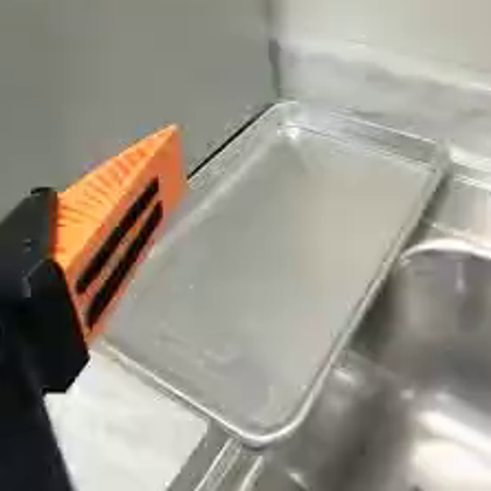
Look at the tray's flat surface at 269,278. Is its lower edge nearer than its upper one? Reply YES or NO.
YES
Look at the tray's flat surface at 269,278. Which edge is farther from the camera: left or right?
the left edge
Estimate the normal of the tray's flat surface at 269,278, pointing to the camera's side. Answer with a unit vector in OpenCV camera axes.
x=-0.16, y=-0.68, z=-0.71
